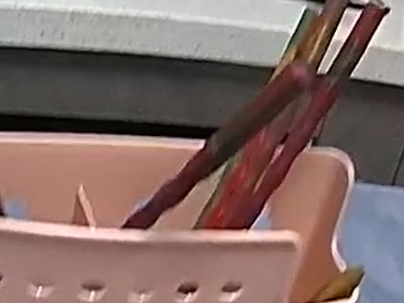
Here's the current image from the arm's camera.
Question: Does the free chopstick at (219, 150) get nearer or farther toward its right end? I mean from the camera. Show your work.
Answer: Ends: right (307, 66); left (127, 232)
Axis, left to right (right, down, forward): x=0.64, y=-0.58, z=-0.51
Result: nearer

